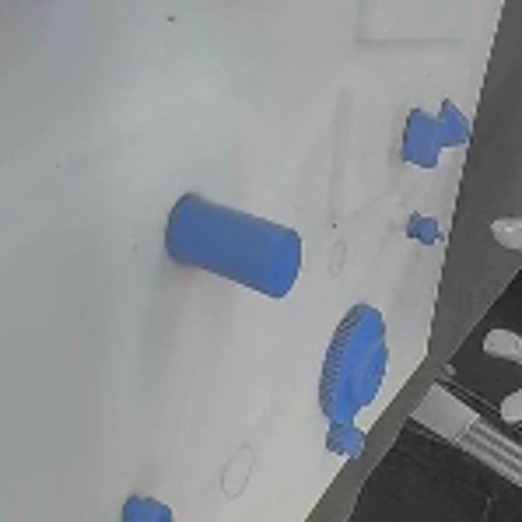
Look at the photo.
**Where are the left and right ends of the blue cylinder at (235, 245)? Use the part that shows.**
(168, 226) and (300, 268)

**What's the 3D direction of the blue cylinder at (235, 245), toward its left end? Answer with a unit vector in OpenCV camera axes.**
(-0.80, -0.25, 0.54)

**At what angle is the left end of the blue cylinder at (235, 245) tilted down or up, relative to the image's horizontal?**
18° up

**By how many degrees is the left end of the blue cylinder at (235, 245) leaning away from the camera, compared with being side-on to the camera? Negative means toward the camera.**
37

